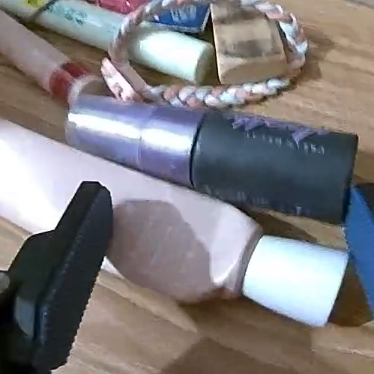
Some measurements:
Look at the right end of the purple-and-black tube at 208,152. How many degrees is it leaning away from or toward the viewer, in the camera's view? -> Toward the viewer by 19 degrees.
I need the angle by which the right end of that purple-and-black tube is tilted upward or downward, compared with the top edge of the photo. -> Downward by 14 degrees.
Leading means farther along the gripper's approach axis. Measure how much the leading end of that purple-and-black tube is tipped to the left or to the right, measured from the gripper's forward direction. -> To the left by 70 degrees.
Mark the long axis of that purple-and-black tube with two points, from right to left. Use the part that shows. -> 351,186 and 66,113
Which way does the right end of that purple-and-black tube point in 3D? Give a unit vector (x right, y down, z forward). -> x=0.91, y=0.26, z=-0.32
